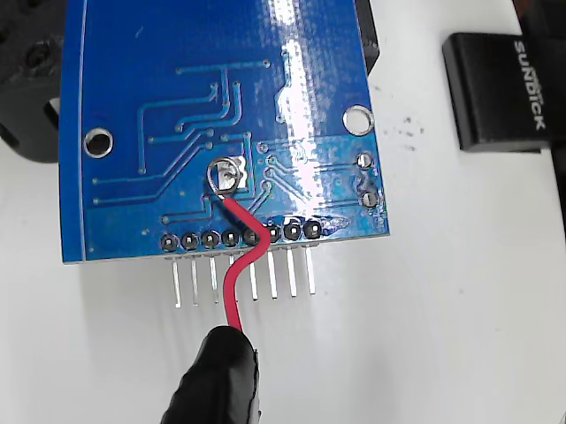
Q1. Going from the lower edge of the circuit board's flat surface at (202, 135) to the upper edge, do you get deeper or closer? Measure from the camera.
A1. Deeper

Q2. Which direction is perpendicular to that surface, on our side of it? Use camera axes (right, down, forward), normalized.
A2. x=0.08, y=-0.19, z=-0.98

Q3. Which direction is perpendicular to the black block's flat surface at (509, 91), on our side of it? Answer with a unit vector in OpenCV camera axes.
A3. x=0.09, y=-0.21, z=-0.97

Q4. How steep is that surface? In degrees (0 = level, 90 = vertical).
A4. 1 deg

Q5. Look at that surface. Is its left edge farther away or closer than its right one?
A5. Closer

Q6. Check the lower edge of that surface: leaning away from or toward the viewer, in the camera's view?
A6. Toward

